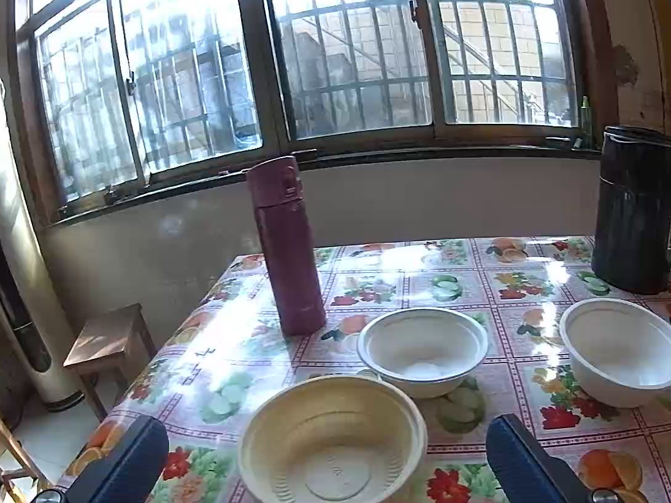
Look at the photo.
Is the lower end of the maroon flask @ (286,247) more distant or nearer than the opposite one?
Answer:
More distant
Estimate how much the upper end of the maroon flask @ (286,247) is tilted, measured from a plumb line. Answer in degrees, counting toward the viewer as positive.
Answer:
1
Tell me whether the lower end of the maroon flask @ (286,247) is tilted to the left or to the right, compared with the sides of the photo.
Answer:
Right
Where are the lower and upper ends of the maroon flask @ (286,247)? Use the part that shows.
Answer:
(304,334) and (269,159)
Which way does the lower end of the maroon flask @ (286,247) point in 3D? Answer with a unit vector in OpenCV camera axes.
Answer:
(0.13, 0.92, 0.37)
